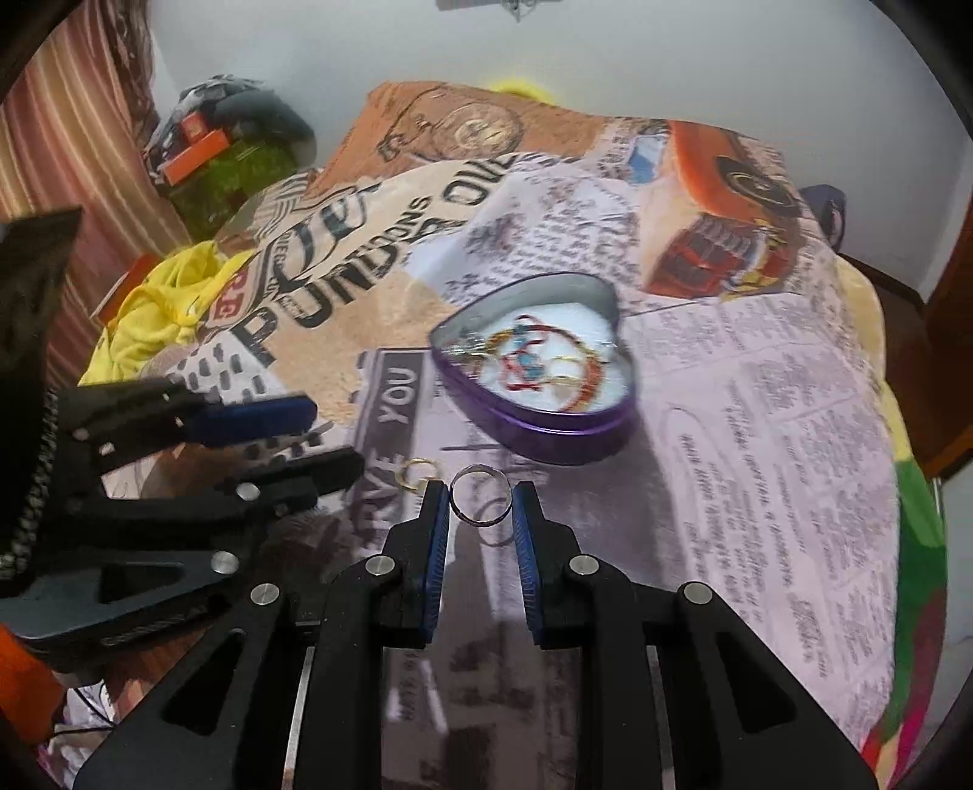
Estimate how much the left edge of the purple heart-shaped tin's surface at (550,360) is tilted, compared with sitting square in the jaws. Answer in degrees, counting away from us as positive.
10
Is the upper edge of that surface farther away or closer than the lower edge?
farther away
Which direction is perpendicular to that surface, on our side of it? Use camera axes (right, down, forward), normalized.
(-0.15, -0.64, -0.76)
